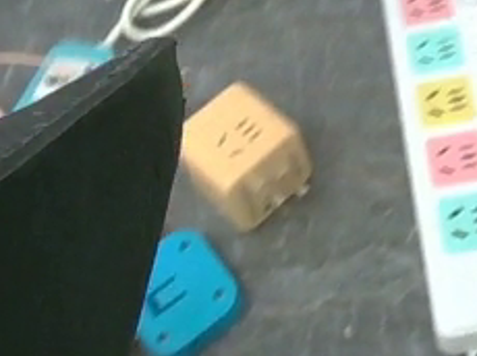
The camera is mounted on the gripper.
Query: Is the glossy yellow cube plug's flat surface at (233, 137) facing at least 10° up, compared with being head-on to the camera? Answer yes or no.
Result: yes
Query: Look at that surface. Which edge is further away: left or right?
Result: left
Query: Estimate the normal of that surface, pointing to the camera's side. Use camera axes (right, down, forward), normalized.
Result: [-0.27, -0.49, -0.83]
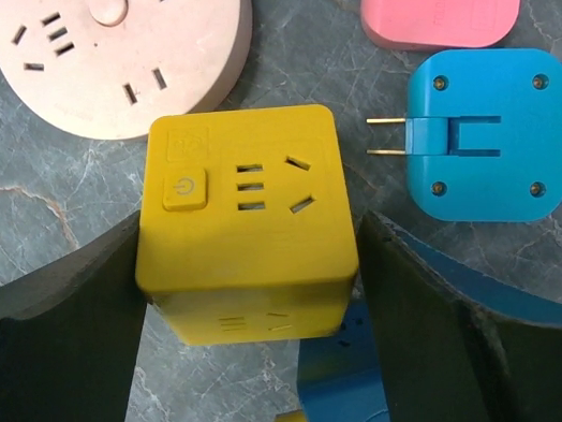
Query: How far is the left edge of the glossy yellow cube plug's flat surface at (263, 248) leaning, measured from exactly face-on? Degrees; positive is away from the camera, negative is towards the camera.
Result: 4
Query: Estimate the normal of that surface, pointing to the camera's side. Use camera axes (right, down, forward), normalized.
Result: [-0.03, -0.36, -0.93]
